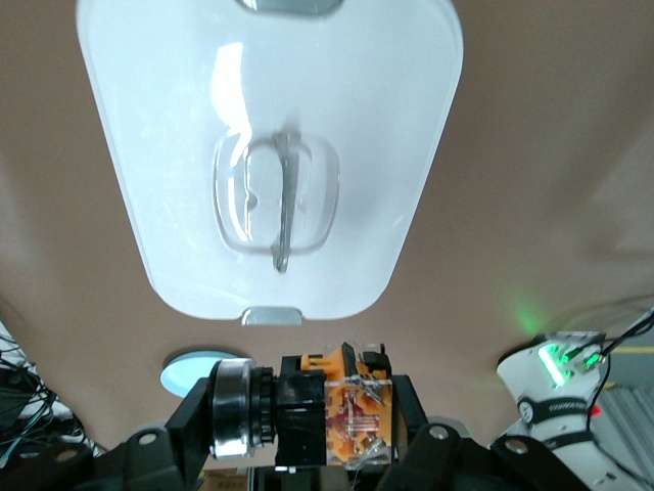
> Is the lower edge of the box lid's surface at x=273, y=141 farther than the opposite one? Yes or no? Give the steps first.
Normal (right, down, forward): [0.08, 0.69, -0.72]
Result: yes
